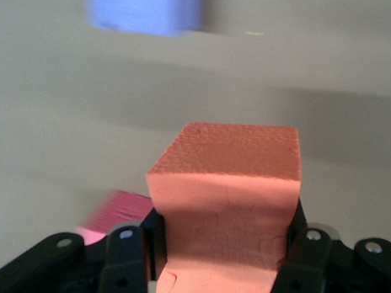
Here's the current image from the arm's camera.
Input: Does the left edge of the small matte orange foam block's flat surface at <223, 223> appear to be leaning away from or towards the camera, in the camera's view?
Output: Away
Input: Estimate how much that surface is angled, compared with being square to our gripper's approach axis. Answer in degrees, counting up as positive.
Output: -14
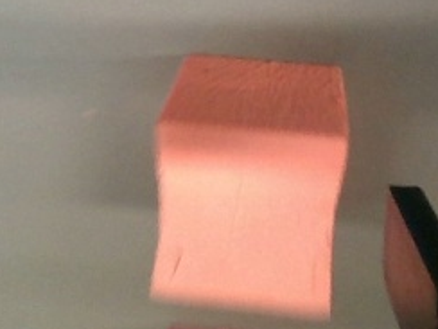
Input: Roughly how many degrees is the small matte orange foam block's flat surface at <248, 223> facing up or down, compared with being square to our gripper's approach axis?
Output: 6 degrees down
